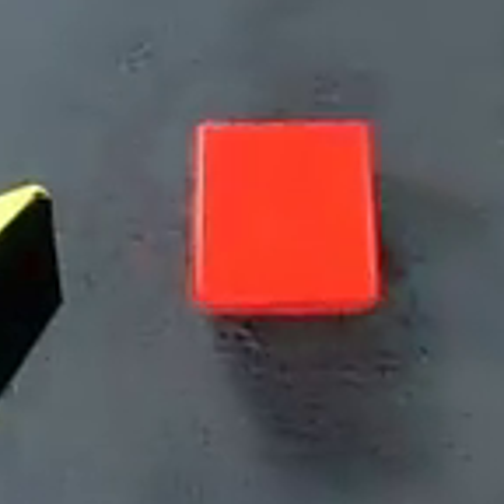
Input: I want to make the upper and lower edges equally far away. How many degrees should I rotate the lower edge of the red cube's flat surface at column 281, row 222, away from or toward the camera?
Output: Turn it away from the camera by 10 degrees
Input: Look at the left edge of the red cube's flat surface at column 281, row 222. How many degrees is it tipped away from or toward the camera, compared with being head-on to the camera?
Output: 0 degrees
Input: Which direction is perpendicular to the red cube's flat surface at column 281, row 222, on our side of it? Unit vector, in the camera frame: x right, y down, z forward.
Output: [-0.04, -0.14, -0.99]
